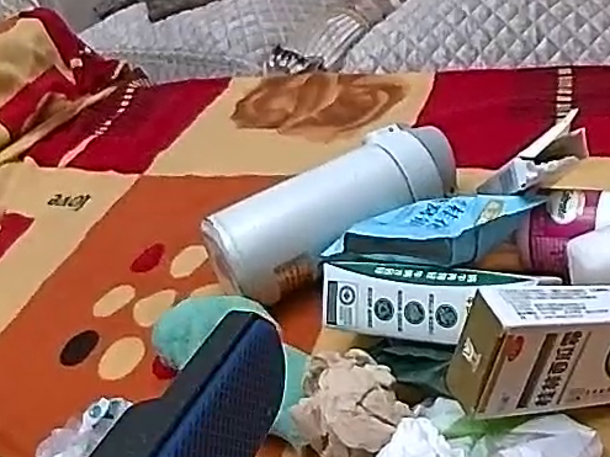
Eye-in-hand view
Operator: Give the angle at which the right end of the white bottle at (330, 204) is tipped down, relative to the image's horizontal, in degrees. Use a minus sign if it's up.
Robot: -31
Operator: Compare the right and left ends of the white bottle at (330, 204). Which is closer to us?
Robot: Left
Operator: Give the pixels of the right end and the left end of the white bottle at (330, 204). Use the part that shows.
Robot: (444, 135) and (218, 273)
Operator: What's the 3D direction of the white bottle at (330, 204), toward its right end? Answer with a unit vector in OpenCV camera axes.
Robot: x=0.81, y=-0.50, z=0.31
